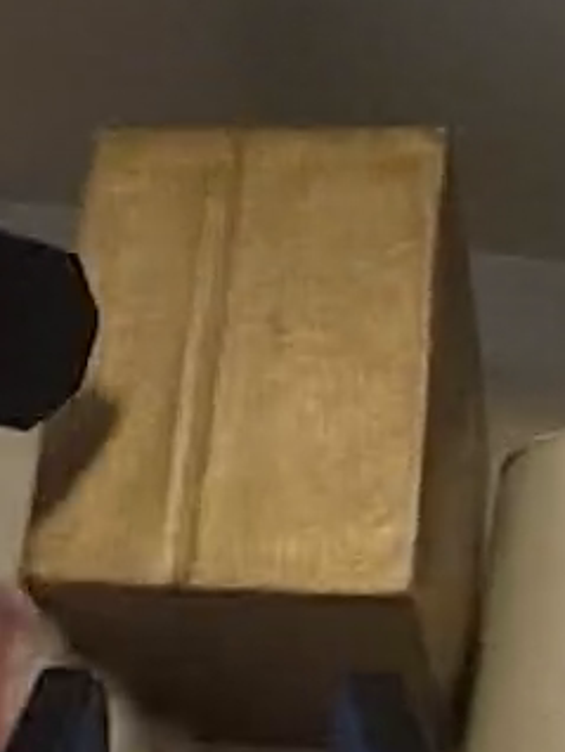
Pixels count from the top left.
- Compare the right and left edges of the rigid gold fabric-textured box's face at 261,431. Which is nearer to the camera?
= the right edge
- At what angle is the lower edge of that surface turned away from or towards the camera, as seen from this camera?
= towards the camera by 34°
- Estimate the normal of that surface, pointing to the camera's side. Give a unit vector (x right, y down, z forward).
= x=-0.14, y=-0.58, z=-0.80
